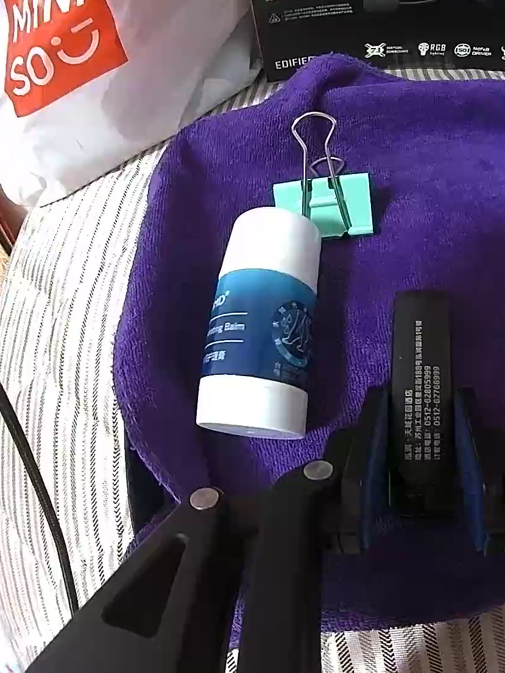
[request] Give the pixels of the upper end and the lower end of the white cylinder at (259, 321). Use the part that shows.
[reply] (281, 208) and (246, 436)
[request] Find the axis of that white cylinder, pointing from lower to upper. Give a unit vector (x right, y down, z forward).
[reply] x=0.15, y=-0.93, z=0.33
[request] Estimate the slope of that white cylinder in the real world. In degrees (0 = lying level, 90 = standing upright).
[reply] 0 deg.
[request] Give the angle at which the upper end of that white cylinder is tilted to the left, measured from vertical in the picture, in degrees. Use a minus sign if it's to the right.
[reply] -9
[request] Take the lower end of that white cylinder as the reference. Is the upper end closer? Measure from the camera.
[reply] No.
